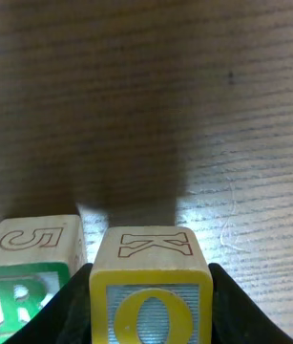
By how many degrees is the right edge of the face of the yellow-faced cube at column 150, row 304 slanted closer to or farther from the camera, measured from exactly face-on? farther from the camera by 1°
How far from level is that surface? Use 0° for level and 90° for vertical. 12°
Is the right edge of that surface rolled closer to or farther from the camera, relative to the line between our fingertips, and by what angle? 0°
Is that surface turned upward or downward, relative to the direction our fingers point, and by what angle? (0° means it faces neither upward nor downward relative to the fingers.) upward by 19°
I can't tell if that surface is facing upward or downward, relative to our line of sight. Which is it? downward
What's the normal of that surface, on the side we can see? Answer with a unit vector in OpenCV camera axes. x=0.00, y=0.12, z=-0.99
